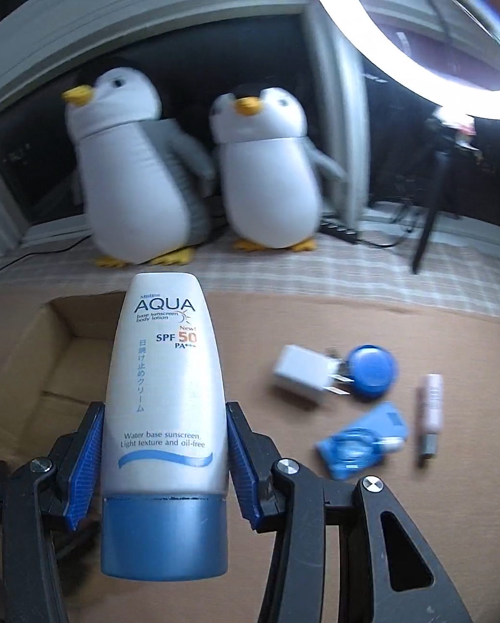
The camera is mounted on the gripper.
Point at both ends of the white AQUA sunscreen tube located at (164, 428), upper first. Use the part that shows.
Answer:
(165, 272) and (163, 581)
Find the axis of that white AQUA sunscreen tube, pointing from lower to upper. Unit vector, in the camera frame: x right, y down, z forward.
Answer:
(-0.17, -0.77, 0.61)
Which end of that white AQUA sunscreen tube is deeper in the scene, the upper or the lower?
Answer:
Upper.
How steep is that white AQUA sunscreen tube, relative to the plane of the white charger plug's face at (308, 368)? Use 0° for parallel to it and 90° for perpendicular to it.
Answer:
5 degrees.
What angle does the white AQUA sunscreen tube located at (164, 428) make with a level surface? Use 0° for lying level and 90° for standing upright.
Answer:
5 degrees.
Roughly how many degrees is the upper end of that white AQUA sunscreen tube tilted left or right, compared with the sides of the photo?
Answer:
0 degrees.
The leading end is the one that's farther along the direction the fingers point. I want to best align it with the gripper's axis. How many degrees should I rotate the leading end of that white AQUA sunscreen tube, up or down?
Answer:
Turn it 40 degrees down.
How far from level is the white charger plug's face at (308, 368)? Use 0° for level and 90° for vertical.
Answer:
2 degrees.
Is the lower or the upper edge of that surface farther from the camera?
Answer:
Upper.
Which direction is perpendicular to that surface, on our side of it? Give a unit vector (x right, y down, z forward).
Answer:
(-0.10, -0.67, -0.73)
